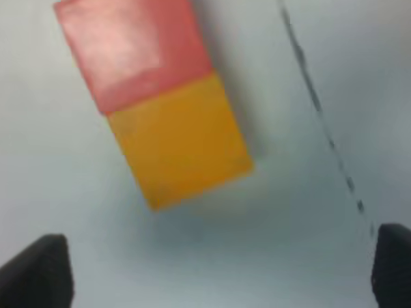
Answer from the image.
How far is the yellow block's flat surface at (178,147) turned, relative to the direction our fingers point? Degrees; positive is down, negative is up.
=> -8
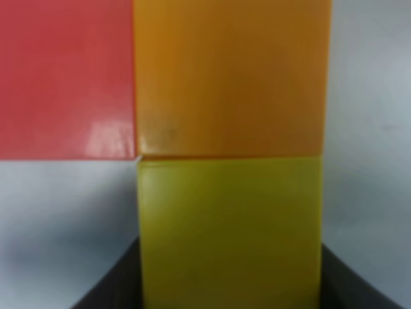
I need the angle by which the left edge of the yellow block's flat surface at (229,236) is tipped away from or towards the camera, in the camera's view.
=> towards by 4 degrees
